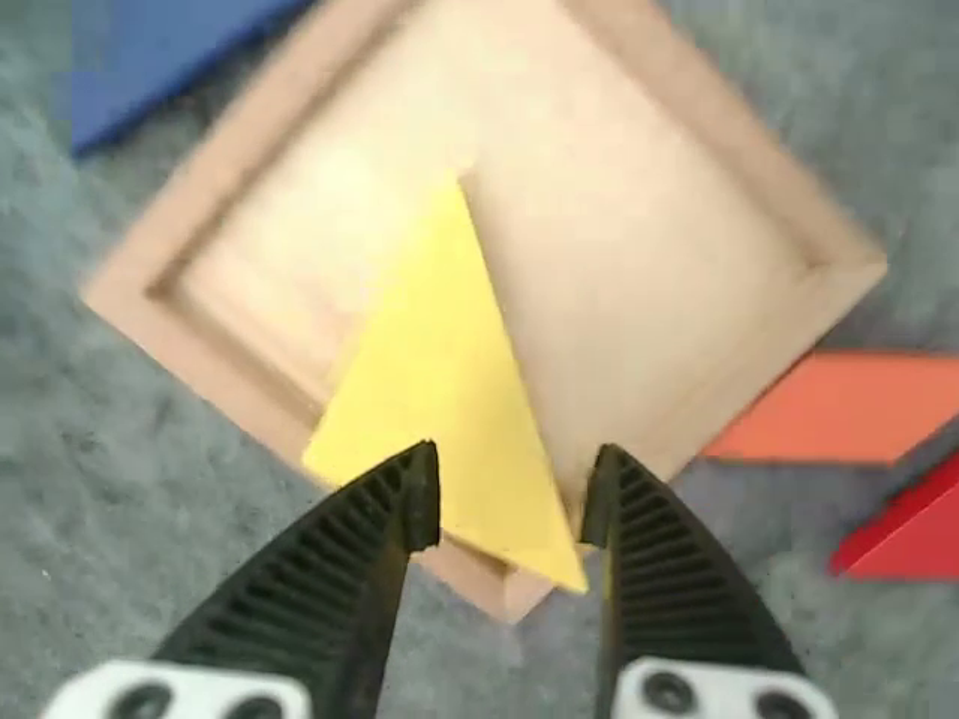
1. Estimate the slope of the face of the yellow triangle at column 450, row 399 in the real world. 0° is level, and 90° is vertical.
5°
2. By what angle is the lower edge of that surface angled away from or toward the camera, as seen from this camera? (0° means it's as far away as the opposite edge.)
away by 13°
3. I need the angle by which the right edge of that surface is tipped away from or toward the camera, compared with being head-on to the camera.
0°
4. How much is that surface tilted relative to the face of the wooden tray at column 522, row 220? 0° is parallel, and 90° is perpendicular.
4°
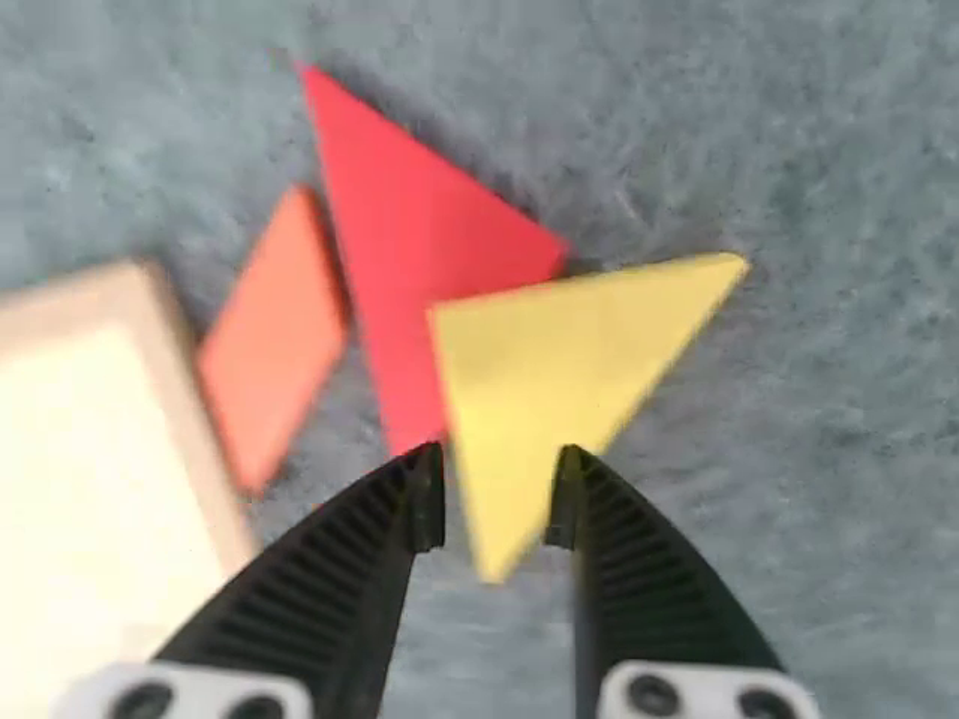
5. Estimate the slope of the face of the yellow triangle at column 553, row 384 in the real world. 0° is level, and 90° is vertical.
5°
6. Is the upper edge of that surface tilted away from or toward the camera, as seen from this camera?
toward
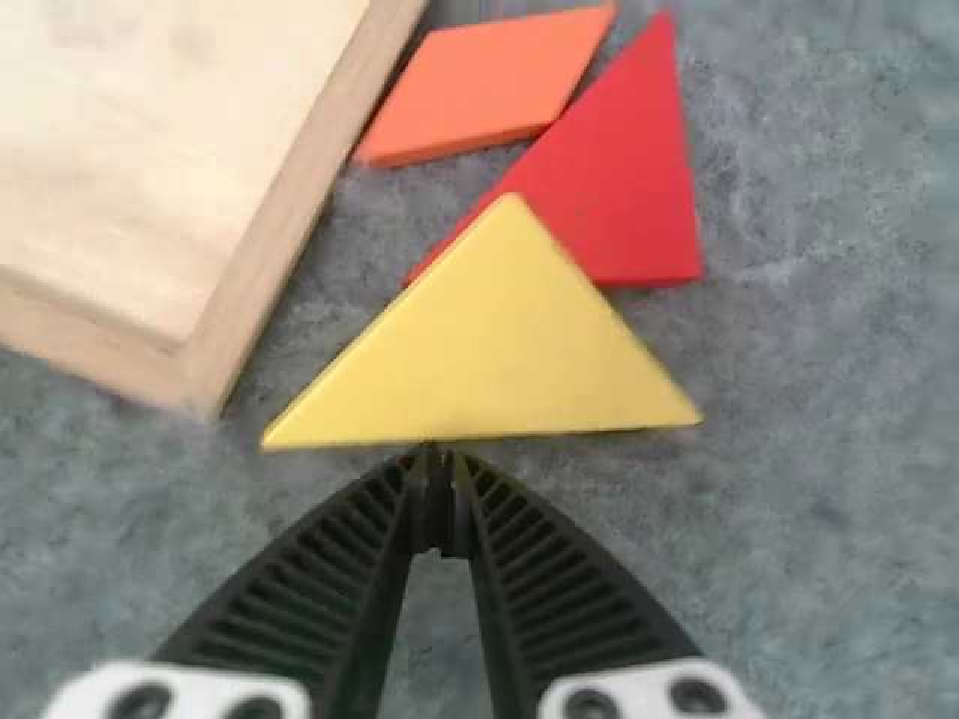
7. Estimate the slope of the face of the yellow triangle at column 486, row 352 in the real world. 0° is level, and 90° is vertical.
12°
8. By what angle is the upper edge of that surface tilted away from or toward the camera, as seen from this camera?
toward by 5°
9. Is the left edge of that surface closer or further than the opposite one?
closer
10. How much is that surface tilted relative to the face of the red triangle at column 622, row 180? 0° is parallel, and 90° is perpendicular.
13°
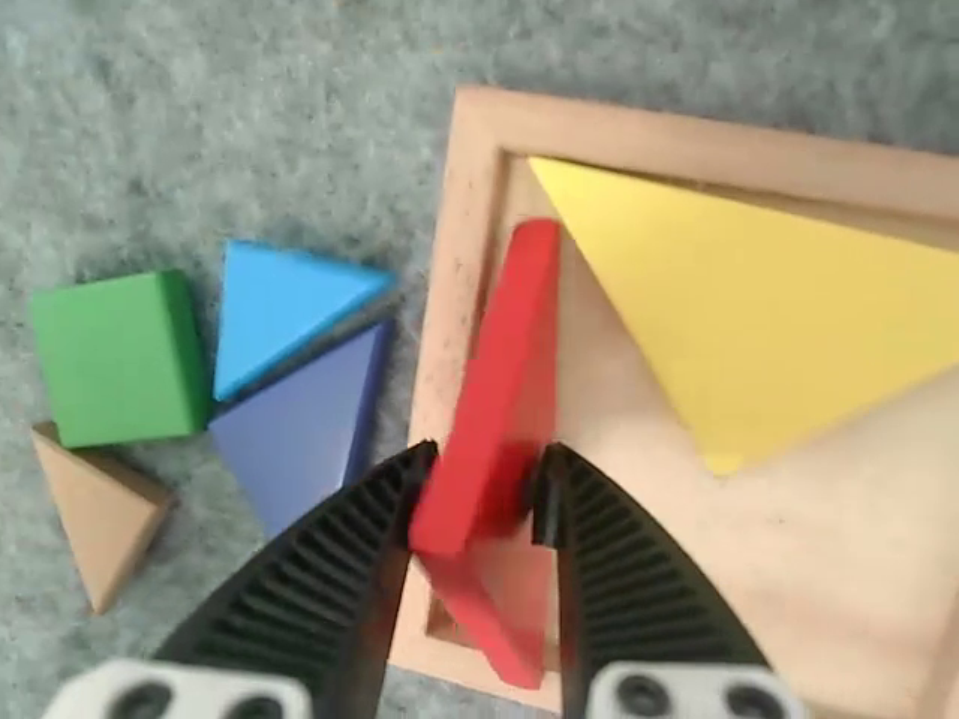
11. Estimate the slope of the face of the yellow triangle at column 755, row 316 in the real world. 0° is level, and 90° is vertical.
9°
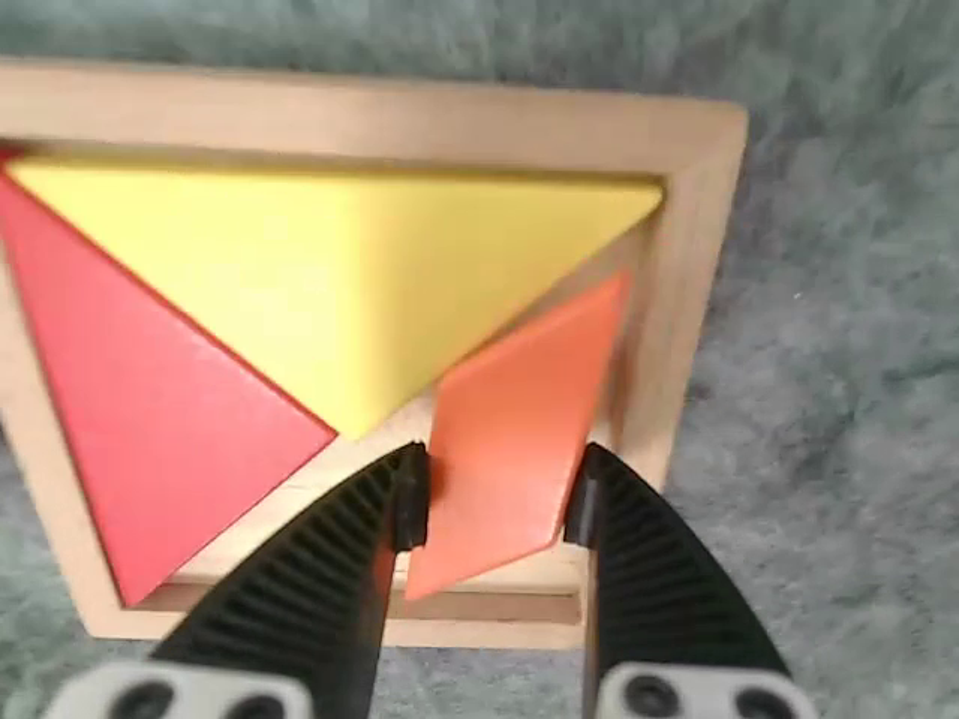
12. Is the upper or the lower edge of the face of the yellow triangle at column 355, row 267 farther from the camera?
lower
